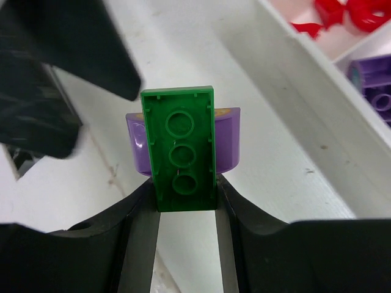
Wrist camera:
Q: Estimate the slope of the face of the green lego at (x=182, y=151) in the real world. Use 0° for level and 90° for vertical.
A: 33°.
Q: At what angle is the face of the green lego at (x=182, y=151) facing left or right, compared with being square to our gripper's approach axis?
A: Right by 3°.
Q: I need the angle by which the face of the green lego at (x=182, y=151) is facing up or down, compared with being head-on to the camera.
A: Down by 21°.
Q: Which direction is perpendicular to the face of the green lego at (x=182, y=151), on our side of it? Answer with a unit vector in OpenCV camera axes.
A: [0.05, 0.35, -0.94]
